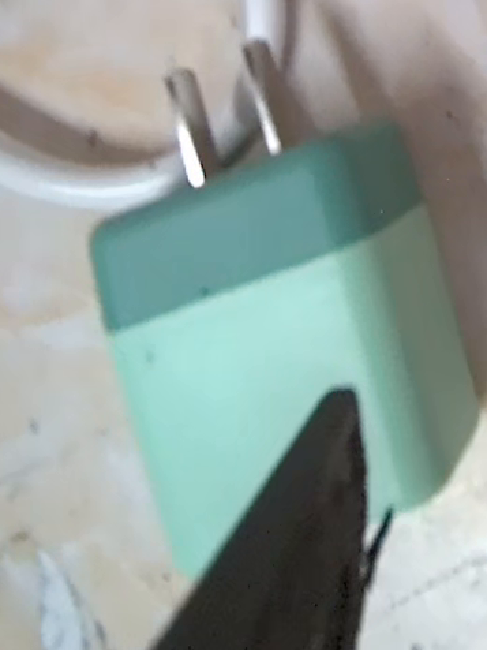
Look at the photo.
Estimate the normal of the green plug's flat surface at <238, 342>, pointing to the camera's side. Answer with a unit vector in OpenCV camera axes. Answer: [-0.46, 0.29, -0.84]
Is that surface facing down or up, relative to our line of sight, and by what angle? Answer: 20 degrees down
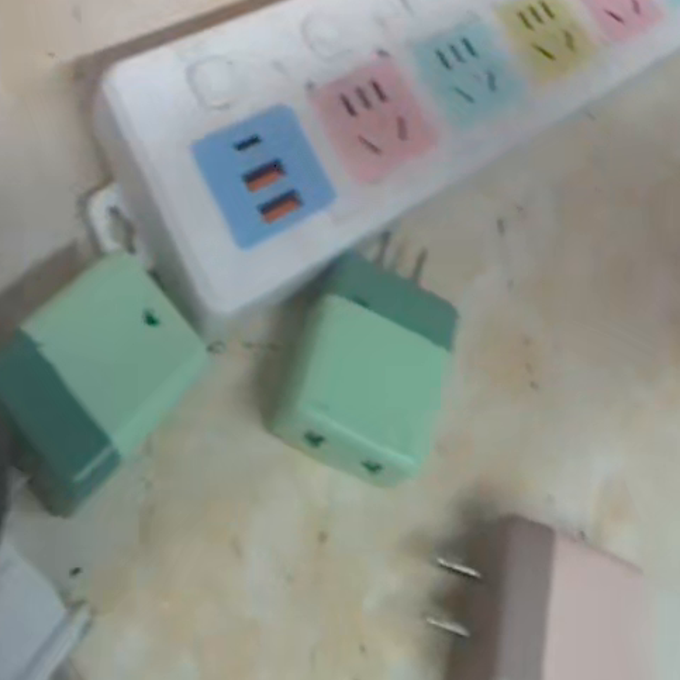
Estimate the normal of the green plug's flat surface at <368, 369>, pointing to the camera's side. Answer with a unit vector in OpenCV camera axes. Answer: [0.28, -0.23, -0.93]
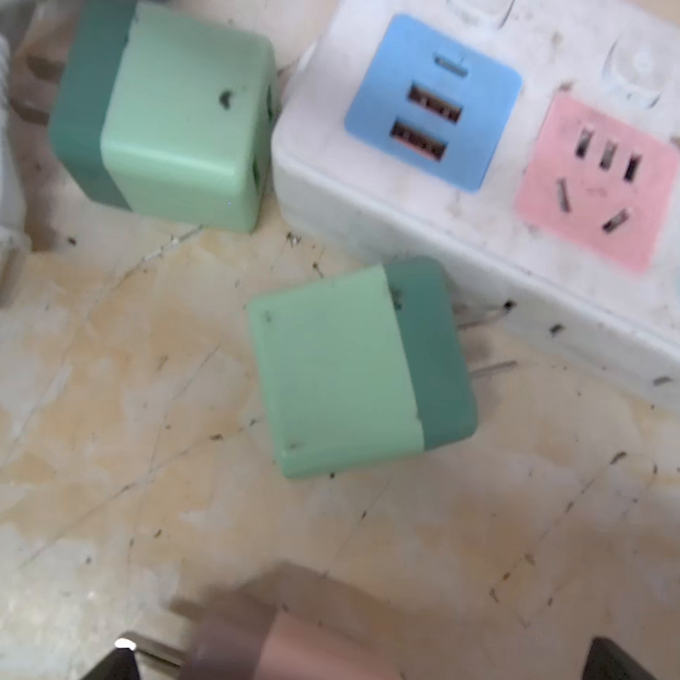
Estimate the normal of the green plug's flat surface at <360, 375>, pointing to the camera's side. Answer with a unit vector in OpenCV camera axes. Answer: [0.00, -0.28, -0.96]
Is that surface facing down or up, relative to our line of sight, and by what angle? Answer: 12 degrees up
